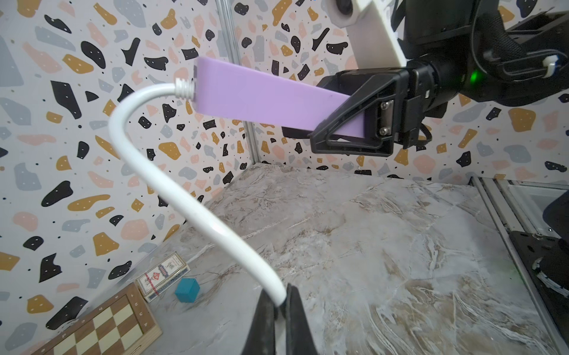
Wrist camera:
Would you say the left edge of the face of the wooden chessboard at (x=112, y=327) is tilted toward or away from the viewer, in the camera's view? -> Away from the viewer
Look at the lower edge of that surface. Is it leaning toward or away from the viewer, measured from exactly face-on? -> Toward the viewer
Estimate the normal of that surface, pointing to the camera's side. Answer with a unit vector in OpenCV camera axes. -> (-0.11, -0.86, -0.50)
